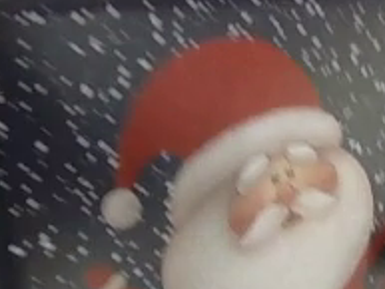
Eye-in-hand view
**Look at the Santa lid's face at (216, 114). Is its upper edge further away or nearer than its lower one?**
Nearer

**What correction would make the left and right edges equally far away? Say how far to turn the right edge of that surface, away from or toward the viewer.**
Turn it toward the viewer by 30°

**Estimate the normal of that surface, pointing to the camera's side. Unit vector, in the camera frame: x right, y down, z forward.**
x=0.47, y=0.21, z=-0.86

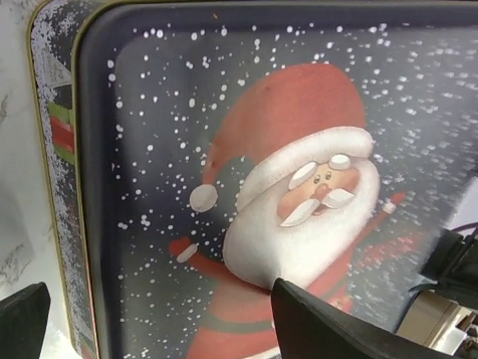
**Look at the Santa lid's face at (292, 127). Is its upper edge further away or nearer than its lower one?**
Nearer

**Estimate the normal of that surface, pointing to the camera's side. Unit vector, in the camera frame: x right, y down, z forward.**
x=0.56, y=0.38, z=-0.74

